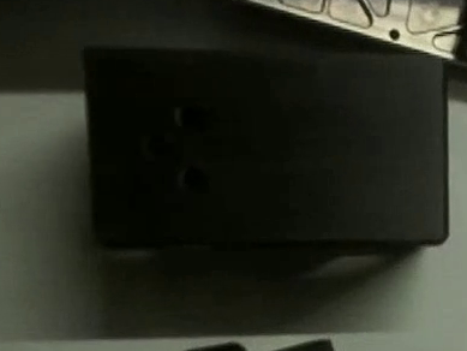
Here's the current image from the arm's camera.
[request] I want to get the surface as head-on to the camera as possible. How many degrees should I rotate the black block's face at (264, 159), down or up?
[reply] Turn it 7° down
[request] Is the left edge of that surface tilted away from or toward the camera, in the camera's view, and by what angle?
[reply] 5° away from the camera
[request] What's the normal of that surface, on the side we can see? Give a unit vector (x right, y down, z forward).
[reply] x=-0.12, y=-0.10, z=-0.99
